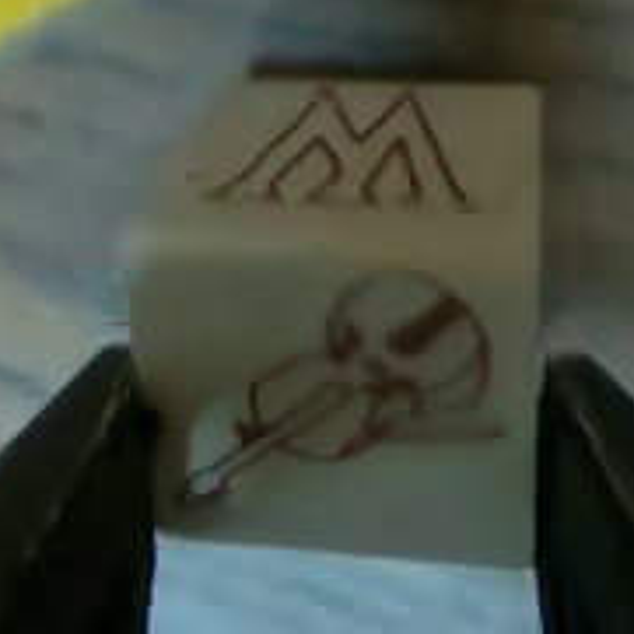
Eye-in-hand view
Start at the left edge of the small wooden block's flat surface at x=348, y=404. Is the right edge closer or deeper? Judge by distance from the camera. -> Closer.
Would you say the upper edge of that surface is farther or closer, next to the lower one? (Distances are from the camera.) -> Closer.
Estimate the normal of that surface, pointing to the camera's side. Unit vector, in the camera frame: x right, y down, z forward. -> x=-0.17, y=0.45, z=-0.87
